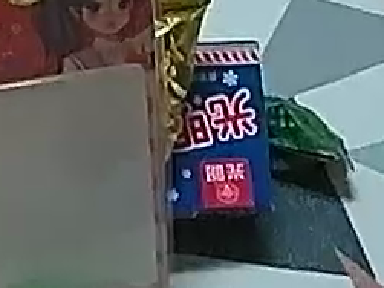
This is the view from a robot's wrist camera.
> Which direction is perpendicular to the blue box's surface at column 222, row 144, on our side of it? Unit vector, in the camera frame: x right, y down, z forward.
(0.16, -0.23, -0.96)
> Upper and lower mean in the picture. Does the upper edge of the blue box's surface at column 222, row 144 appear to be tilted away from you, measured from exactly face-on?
yes
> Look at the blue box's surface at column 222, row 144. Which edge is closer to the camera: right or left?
left
